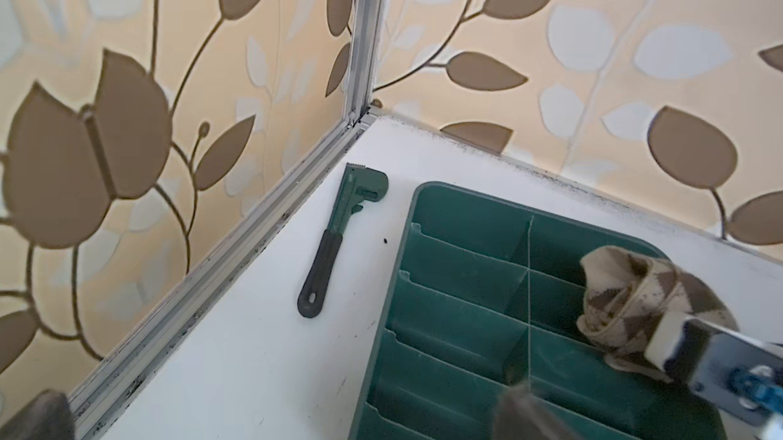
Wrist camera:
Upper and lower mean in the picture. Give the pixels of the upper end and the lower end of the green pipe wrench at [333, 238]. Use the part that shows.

[365, 163] and [300, 315]

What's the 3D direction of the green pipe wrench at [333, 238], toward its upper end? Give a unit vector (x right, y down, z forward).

(0.23, -0.68, 0.70)

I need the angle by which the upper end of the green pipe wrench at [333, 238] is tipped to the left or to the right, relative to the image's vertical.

to the right by 23 degrees

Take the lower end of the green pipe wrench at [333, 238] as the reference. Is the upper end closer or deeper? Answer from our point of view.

deeper

